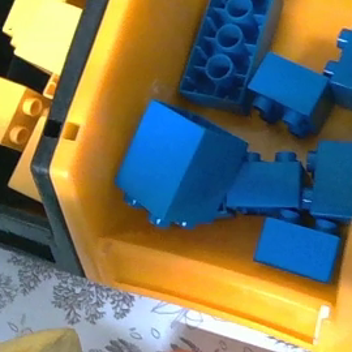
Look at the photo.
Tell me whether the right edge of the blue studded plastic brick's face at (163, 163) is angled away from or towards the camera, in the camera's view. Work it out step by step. Normal (right, down, forward): x=-0.60, y=-0.12, z=-0.79
Result: towards the camera
